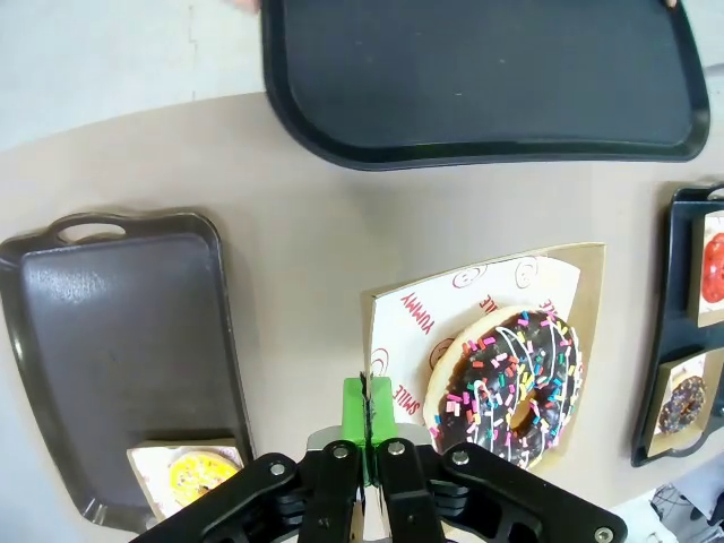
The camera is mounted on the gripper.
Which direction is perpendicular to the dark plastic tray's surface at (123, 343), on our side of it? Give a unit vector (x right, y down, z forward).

[0.07, 0.18, -0.98]

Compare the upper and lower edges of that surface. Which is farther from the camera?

Lower

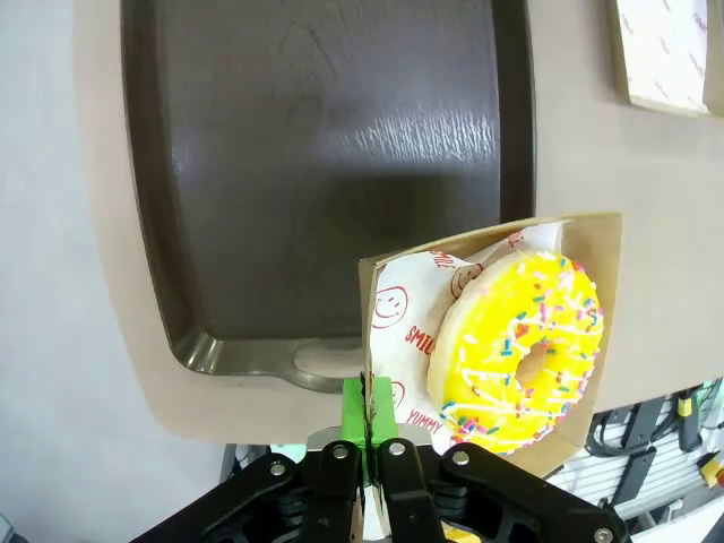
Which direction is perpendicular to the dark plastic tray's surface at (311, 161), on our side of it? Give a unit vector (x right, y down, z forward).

[-0.01, 0.35, -0.94]

